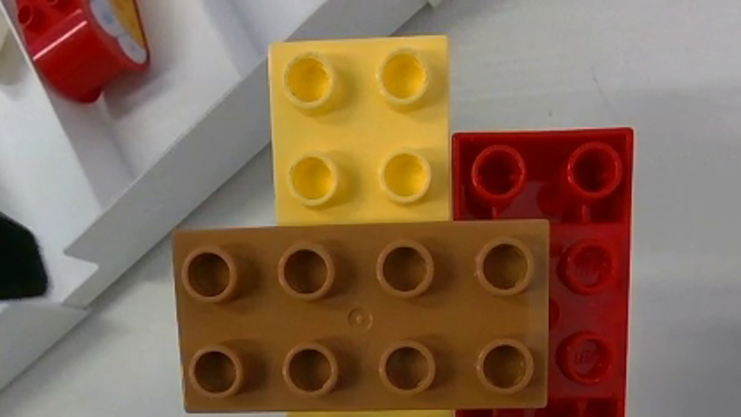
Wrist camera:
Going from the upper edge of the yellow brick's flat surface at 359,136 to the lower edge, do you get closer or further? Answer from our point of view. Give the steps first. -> Normal (right, down, forward): x=-0.12, y=-0.09, z=-0.99
Result: closer
